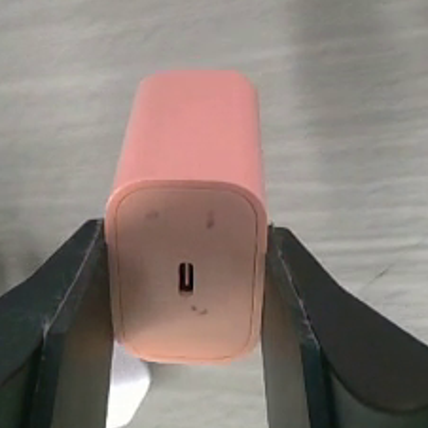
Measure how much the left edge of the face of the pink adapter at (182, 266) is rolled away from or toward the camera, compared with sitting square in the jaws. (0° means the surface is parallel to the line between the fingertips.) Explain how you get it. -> Normal (right, down, forward): (-0.05, 0.51, -0.86)
Line between the fingertips: (1.00, 0.01, 0.02)
Result: away by 4°
